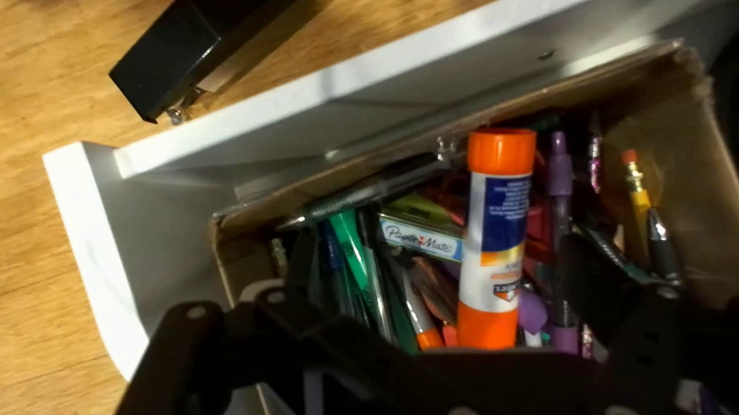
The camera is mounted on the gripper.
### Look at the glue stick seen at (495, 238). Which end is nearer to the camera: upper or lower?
Upper.

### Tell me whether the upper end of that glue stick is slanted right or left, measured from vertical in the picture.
Right.

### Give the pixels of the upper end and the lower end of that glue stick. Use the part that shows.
(511, 128) and (479, 349)

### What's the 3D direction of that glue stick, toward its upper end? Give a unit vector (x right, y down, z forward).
[0.07, -0.96, -0.26]

